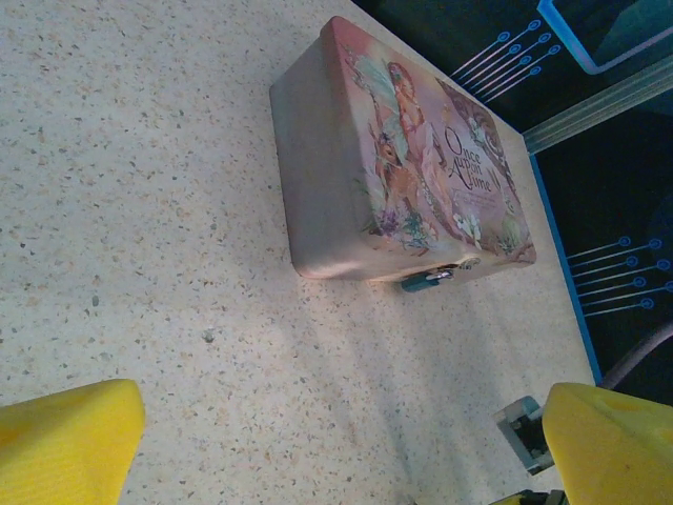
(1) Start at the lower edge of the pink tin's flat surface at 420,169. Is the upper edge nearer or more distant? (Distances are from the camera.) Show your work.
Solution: Normal (right, down, forward): [0.67, -0.31, -0.68]
Result: more distant
